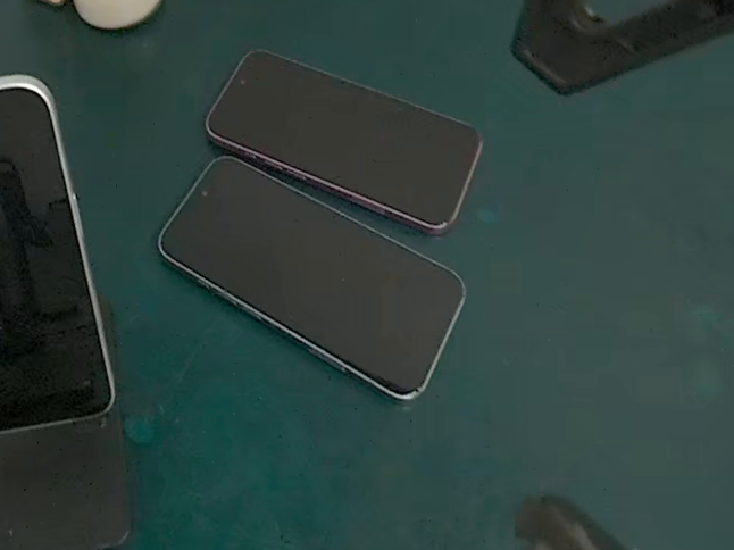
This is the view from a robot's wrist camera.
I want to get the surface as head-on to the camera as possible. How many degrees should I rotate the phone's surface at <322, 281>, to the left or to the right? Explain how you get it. Normal (right, down, forward): x=0.11, y=-0.47, z=-0.87
Result: Turn it 4 degrees left
